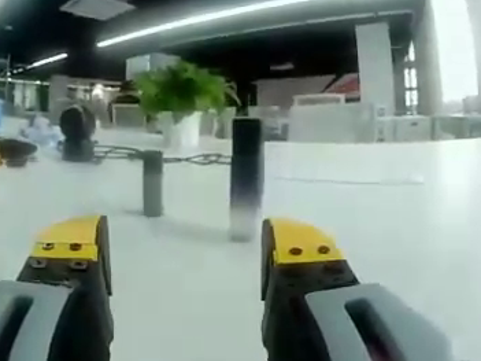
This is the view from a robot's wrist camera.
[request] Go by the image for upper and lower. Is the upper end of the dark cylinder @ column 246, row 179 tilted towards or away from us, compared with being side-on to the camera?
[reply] Towards us.
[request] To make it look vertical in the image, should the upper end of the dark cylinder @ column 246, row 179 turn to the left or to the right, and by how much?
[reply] Turn it to the left by 4 deg.
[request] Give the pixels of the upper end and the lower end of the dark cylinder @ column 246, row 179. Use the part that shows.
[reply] column 249, row 118 and column 241, row 239
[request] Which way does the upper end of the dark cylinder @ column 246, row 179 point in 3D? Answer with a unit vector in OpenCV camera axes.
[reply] x=0.05, y=-0.97, z=-0.23
